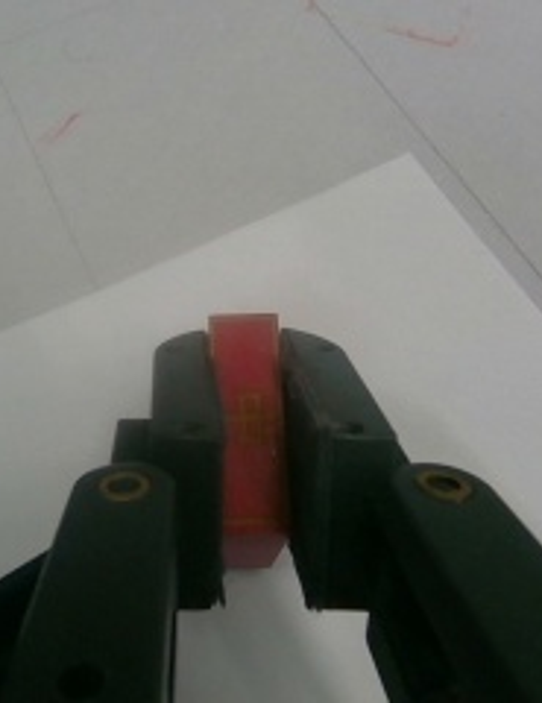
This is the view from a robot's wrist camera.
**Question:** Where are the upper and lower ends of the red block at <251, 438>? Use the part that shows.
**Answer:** <245, 315> and <258, 566>

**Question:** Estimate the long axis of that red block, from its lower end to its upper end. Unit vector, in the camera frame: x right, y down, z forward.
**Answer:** x=-0.06, y=-0.88, z=0.47

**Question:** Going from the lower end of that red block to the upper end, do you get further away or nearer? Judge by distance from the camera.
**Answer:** Further away.

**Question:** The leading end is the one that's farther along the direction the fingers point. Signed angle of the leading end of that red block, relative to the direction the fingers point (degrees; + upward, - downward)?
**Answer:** 44

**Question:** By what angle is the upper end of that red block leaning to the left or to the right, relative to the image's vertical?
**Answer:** 3° to the left.

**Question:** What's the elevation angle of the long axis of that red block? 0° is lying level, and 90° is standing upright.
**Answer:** 4°.

